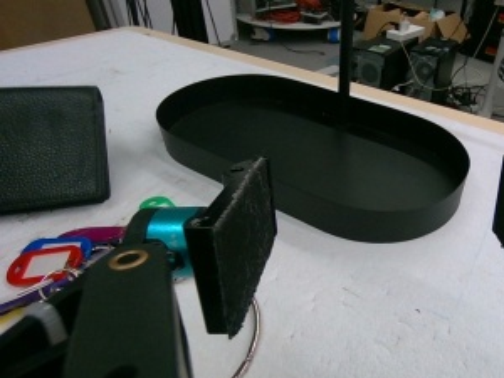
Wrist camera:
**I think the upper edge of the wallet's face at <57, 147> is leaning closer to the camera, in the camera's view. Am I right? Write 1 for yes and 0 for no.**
0

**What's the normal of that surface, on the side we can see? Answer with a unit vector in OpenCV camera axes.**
(0.08, -0.38, -0.92)

